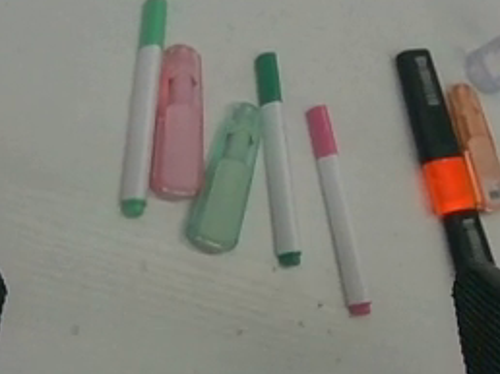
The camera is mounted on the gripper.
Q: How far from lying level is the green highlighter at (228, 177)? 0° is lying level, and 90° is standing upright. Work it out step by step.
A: Ends: upper (249, 103); lower (207, 251)
Axis, lower to upper (right, down, forward): x=0.24, y=-0.89, z=0.39
Up: x=0.37, y=-0.23, z=-0.90
Result: 3°
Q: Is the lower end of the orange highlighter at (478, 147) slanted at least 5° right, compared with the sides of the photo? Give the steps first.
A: Ends: lower (499, 210); upper (458, 84)
Result: Yes
